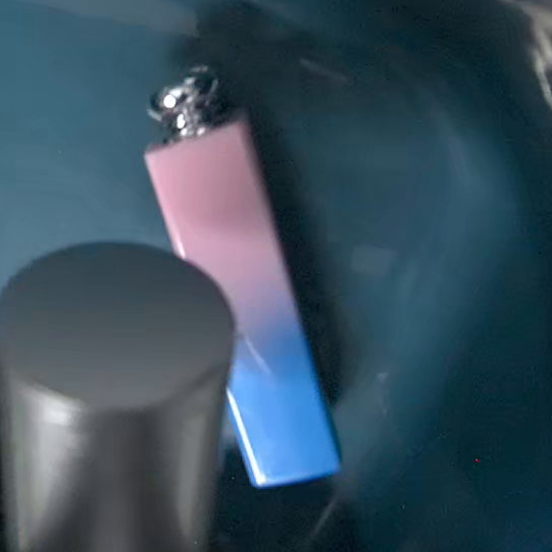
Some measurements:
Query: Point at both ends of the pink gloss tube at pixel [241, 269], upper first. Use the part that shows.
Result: [177, 75] and [310, 480]
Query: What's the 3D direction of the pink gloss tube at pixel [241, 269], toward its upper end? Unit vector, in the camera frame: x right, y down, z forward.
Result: [-0.29, -0.89, -0.35]
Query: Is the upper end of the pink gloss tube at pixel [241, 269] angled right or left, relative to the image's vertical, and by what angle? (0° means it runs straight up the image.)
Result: 18 degrees left
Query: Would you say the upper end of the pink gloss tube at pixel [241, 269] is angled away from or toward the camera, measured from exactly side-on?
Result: Toward
